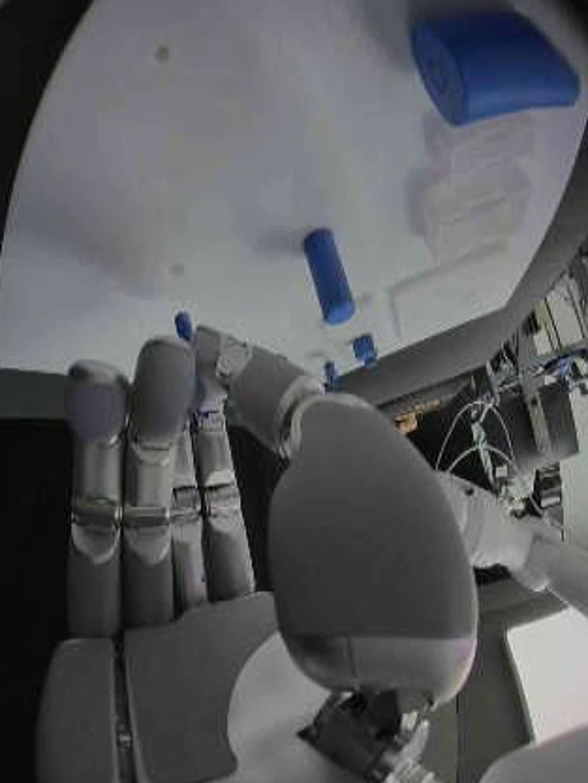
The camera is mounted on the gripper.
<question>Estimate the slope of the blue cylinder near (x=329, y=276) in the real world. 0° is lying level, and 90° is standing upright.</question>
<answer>88 degrees</answer>
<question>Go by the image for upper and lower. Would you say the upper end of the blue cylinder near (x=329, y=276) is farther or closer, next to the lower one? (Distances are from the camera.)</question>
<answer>Farther</answer>
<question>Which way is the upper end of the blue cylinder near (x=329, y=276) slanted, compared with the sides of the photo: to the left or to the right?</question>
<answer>Left</answer>
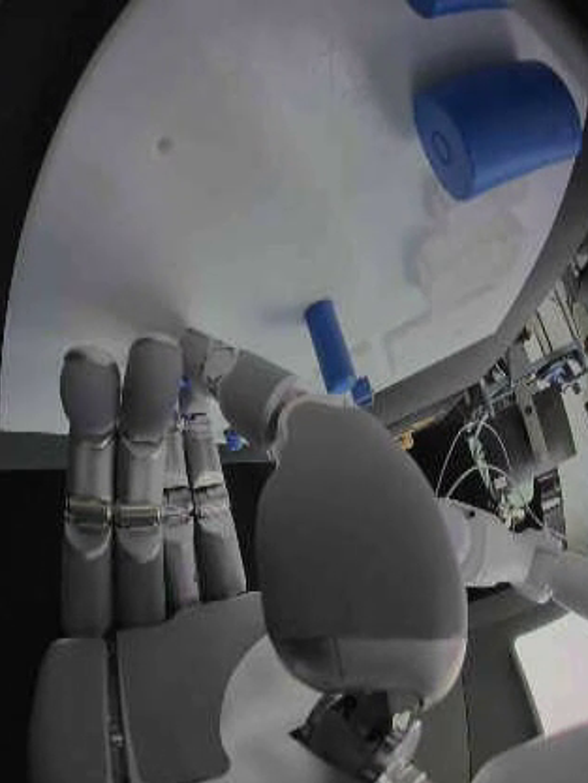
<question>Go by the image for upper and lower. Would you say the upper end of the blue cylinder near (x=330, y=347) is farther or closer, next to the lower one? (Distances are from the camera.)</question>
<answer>Farther</answer>
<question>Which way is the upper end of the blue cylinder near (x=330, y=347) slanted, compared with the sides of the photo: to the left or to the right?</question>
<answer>Left</answer>
